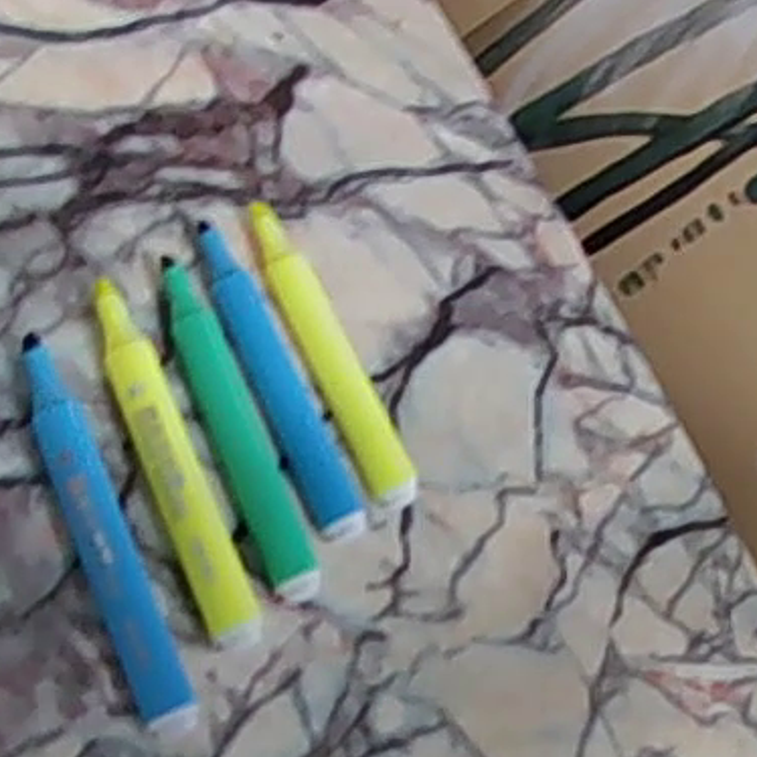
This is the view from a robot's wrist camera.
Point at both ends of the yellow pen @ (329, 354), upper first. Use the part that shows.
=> (252, 205) and (407, 505)
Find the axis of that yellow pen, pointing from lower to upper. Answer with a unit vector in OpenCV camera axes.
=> (-0.45, -0.86, 0.23)
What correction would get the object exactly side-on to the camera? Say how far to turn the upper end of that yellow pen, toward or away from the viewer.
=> Turn it 15 degrees toward the viewer.
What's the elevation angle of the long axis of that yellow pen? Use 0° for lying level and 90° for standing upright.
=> 1 degree.
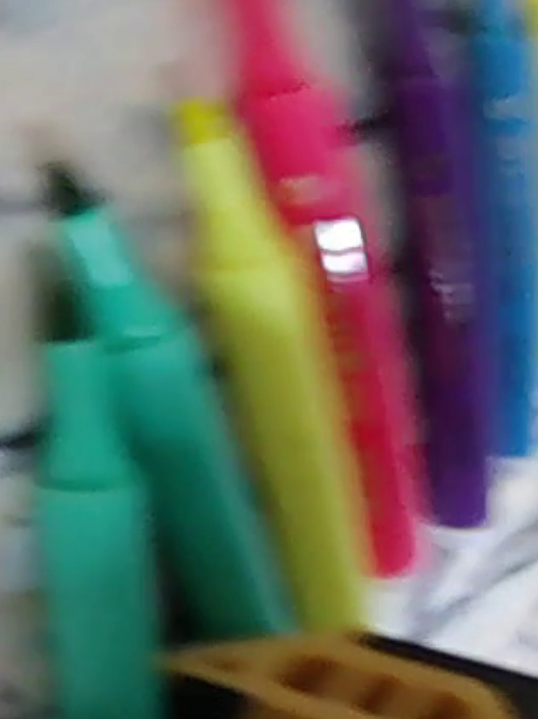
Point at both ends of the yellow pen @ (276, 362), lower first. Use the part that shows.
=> (336, 631) and (193, 99)
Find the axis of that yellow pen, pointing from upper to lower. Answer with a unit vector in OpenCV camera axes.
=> (0.24, 0.88, 0.40)
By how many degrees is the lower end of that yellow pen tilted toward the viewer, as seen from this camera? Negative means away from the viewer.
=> -25
